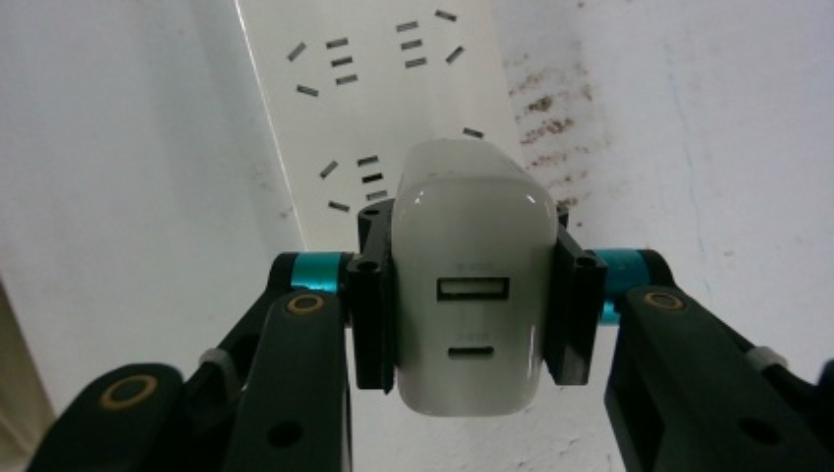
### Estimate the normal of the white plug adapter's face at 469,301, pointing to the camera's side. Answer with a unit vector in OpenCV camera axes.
x=0.02, y=0.27, z=-0.96

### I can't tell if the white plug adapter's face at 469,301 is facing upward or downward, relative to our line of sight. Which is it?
downward

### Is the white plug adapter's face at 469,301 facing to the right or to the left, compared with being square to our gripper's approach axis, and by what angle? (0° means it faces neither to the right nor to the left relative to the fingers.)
1 degree to the right

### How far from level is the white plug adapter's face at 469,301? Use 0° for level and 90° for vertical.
9 degrees

